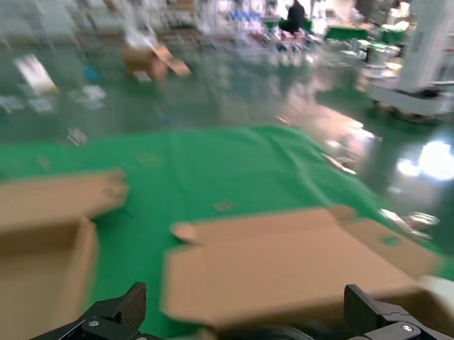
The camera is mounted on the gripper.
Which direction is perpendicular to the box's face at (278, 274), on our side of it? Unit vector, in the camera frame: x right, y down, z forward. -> (-0.07, -0.96, -0.29)
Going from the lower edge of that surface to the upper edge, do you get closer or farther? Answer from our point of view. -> farther
